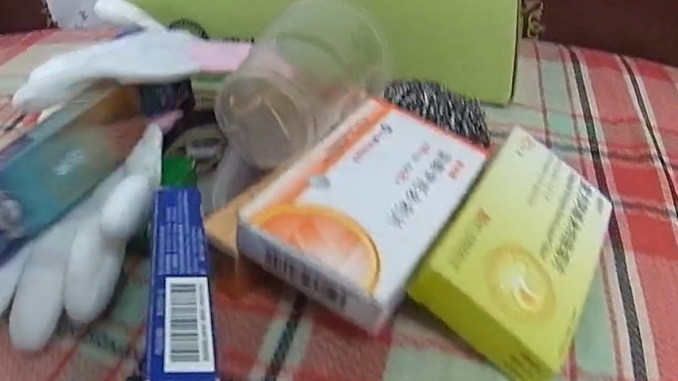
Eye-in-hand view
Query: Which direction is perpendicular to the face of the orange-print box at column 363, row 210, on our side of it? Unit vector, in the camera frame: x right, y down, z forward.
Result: (0.15, -0.73, -0.66)
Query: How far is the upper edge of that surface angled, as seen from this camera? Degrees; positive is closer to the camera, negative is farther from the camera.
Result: -46
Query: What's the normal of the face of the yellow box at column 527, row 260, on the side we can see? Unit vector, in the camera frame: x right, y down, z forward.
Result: (0.30, -0.64, -0.71)
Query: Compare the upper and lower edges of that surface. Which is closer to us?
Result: the lower edge
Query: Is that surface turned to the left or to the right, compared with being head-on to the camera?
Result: right
